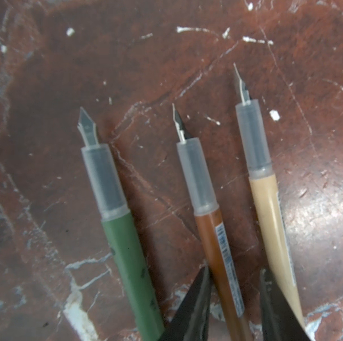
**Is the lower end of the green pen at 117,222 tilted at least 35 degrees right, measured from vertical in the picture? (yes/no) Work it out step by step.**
Ends: lower 156,340; upper 79,107
Result: no

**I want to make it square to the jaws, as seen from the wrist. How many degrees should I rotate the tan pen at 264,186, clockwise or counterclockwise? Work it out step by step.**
Ends: upper 236,63; lower 295,329
Axis, lower to upper (right, down, forward): x=-0.28, y=-0.96, z=-0.06
Fingers: x=0.27, y=-0.45, z=0.85
Result: turn it 15 degrees clockwise

